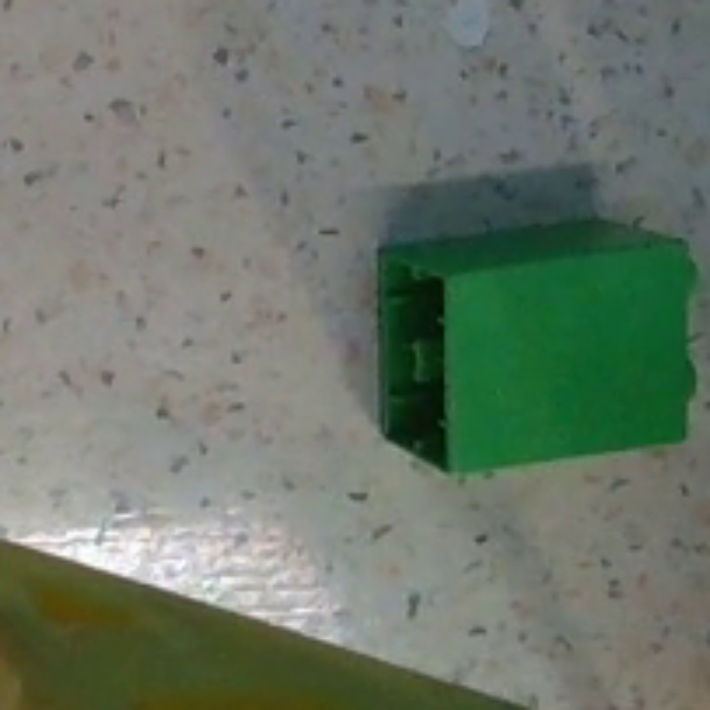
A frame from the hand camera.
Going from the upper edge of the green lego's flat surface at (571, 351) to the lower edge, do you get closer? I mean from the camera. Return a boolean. False
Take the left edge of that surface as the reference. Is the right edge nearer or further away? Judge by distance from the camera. Further away
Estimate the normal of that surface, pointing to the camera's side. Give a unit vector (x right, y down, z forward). [0.55, 0.27, -0.79]
